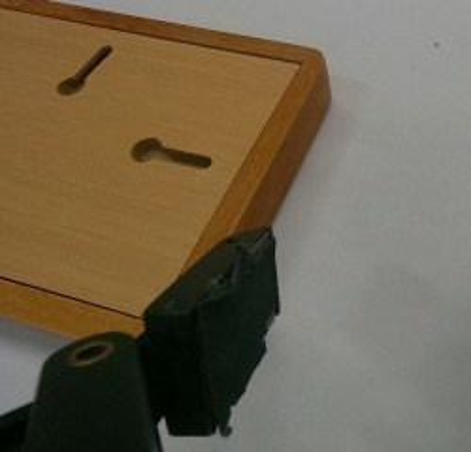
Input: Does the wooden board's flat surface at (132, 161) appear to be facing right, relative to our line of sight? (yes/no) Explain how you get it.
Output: Normal (right, down, forward): x=-0.30, y=-0.48, z=-0.82
Result: No.
